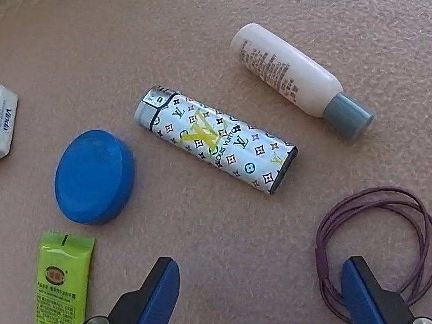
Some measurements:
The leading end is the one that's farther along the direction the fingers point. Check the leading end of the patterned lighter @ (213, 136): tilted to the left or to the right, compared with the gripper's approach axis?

to the left

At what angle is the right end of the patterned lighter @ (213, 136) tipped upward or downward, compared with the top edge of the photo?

downward by 27°

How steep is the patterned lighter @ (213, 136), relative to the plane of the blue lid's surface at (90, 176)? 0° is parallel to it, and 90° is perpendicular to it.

2°

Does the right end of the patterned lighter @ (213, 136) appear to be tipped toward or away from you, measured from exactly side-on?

toward me

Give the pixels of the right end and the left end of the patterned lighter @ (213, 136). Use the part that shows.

(286, 173) and (140, 99)

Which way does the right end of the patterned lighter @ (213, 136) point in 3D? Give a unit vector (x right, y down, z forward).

(0.79, 0.43, -0.44)

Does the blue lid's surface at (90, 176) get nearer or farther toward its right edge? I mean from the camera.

nearer

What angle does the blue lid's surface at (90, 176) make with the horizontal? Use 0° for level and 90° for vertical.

1°

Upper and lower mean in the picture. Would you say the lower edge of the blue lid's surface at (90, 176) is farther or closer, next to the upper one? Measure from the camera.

closer

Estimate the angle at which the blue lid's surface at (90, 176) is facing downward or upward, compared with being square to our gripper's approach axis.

upward by 27°

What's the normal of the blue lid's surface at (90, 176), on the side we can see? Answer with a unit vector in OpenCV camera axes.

(-0.32, -0.27, -0.91)

